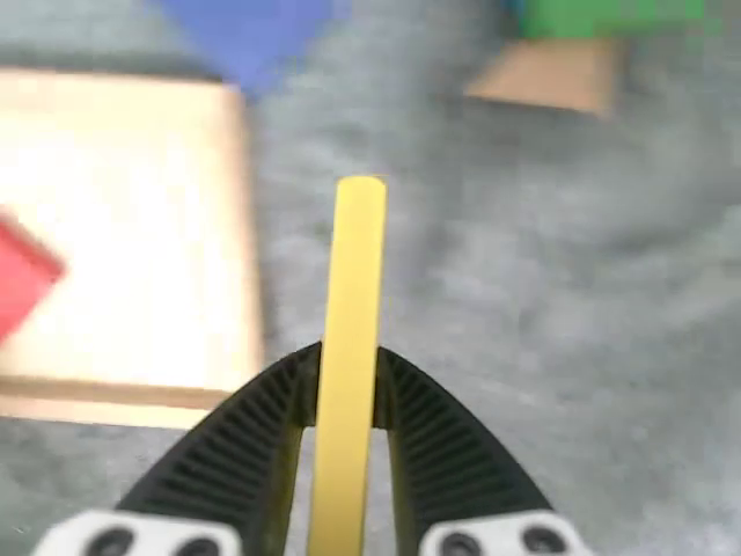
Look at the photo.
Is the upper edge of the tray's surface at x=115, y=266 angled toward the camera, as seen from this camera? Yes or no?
Yes

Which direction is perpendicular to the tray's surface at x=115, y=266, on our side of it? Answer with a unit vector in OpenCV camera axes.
(-0.05, 0.44, -0.89)

